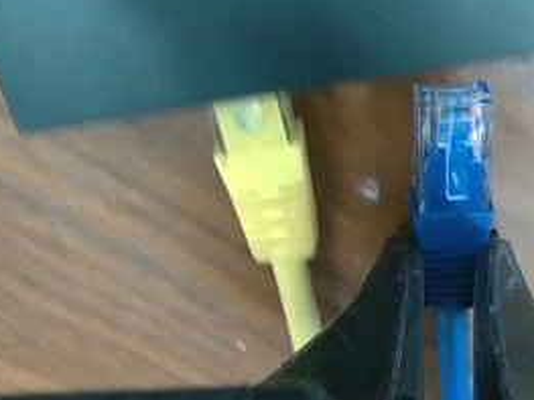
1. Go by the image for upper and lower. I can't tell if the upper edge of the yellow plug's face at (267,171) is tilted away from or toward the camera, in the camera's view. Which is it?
toward the camera
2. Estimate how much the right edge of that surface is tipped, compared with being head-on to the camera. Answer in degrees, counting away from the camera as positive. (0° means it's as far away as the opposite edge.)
-2
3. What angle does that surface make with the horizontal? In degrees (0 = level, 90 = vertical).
1 degree
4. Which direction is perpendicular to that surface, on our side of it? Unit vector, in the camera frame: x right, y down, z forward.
x=-0.02, y=0.53, z=-0.85
